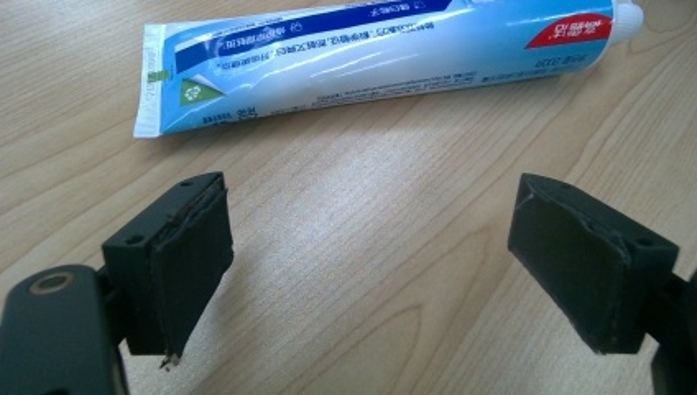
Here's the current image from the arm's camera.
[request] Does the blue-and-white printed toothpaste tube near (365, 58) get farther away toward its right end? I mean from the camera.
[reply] Yep.
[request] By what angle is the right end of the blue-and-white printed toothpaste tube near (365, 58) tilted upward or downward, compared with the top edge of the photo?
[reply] Upward by 5 degrees.
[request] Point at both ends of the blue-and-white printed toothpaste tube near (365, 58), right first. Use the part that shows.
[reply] (638, 36) and (118, 80)
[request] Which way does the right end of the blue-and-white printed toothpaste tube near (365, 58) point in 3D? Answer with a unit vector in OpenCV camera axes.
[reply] [0.99, -0.12, 0.11]
